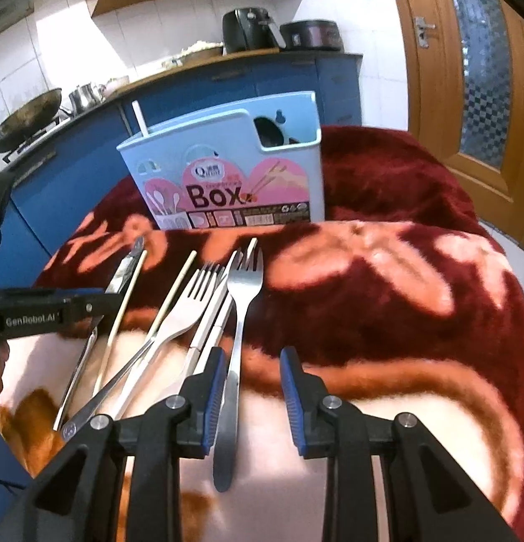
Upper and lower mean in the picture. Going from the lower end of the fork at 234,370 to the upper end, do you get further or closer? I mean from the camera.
Further
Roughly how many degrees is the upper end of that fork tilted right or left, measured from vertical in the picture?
6° right
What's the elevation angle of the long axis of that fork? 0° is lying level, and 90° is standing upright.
4°
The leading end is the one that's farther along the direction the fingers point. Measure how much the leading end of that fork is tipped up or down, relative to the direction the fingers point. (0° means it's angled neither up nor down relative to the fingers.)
40° up
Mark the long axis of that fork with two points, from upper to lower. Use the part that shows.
248,246 and 221,492
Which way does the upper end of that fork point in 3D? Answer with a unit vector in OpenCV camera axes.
(0.05, -0.77, 0.63)
